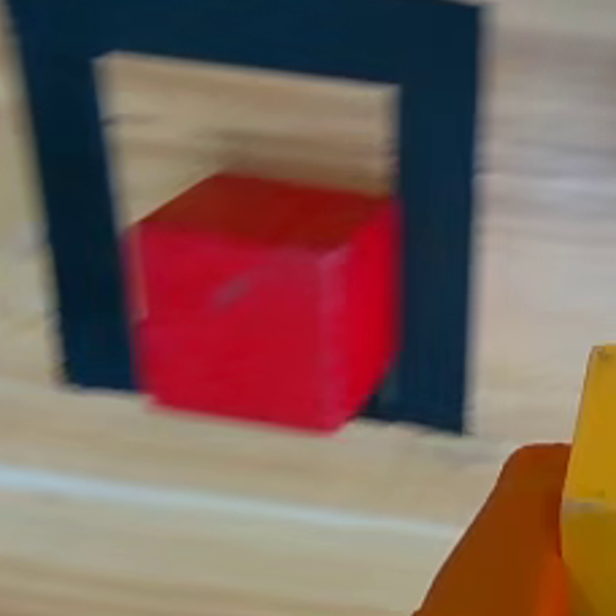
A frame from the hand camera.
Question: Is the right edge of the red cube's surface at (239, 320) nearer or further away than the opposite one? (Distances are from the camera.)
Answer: nearer

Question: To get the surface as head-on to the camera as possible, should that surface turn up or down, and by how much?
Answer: turn it up by 26 degrees

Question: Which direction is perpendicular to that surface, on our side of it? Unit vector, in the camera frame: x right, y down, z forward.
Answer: (-0.36, 0.39, -0.85)

